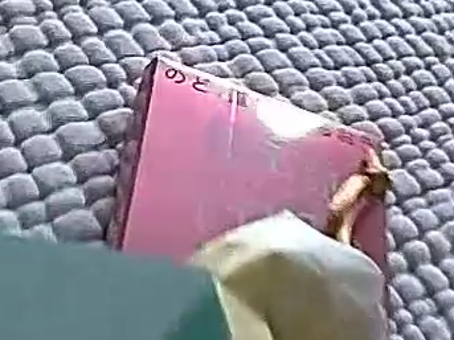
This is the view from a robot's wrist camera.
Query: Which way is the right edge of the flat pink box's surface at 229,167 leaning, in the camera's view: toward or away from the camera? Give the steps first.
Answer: Normal (right, down, forward): x=0.37, y=-0.62, z=-0.68
Result: Away
